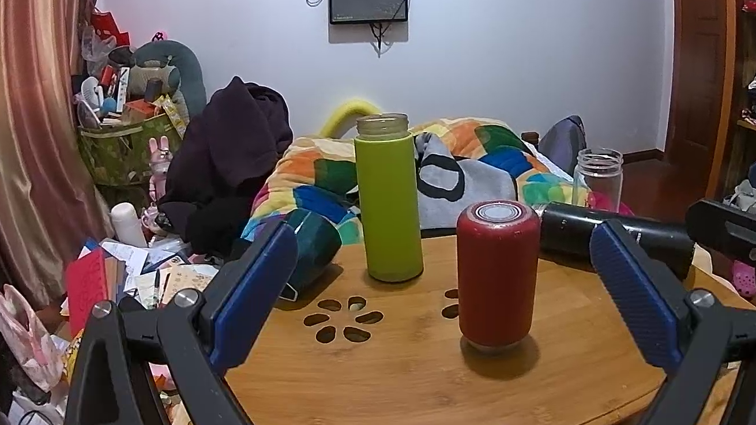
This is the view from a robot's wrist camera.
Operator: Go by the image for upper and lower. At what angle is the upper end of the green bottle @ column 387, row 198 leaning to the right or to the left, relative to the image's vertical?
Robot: left by 3°
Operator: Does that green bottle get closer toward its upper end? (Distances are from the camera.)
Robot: yes
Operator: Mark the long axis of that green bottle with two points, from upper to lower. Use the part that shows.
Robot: column 384, row 113 and column 394, row 281
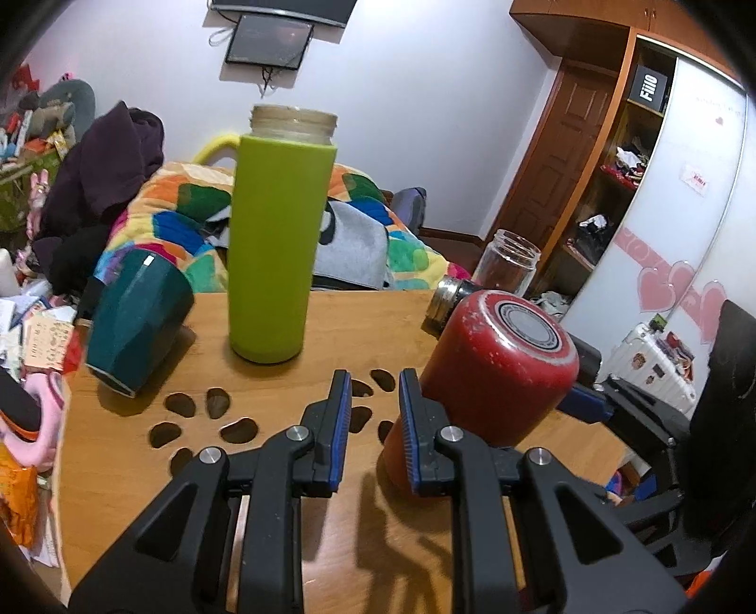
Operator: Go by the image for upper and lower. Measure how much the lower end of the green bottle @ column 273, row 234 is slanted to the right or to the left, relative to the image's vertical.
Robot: left by 8°
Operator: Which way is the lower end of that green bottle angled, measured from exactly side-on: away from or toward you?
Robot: away
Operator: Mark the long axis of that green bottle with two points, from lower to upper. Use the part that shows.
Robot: column 263, row 363 and column 297, row 107
